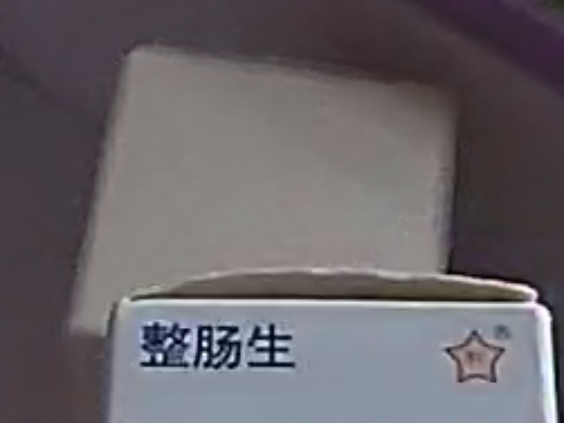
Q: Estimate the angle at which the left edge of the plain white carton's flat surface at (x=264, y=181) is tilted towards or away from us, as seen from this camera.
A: 6 degrees towards
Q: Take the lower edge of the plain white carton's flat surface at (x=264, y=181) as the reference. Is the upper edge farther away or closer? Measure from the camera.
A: Farther away
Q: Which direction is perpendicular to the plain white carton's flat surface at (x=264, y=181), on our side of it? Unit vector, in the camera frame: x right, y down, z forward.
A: [0.10, -0.45, -0.89]
